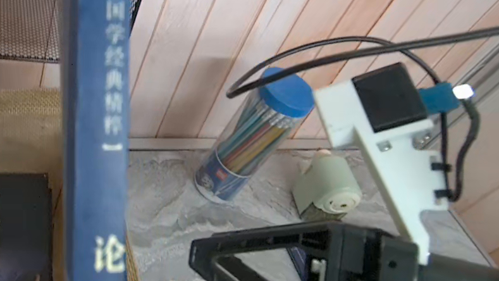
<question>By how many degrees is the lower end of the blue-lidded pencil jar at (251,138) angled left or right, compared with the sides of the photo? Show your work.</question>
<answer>Ends: lower (205,196); upper (299,77)
Result: left by 38 degrees</answer>
